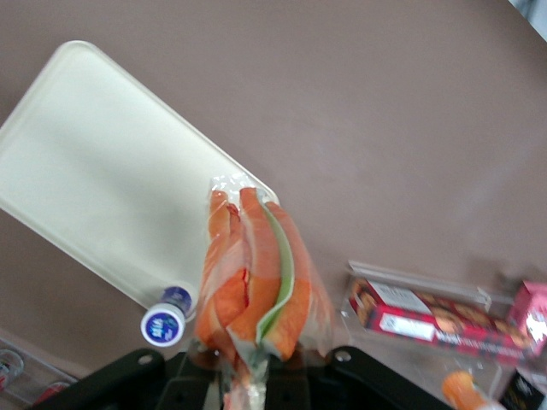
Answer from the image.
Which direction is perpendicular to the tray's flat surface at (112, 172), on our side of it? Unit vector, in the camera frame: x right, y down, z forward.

[0.05, 0.15, -0.99]

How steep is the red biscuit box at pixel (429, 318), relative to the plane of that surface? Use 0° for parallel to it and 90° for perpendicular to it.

5°

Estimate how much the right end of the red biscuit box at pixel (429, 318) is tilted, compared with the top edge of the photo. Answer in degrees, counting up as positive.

-16

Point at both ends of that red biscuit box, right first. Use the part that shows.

(529, 347) and (349, 296)

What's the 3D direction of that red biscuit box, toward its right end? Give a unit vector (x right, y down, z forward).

[0.96, 0.28, 0.01]

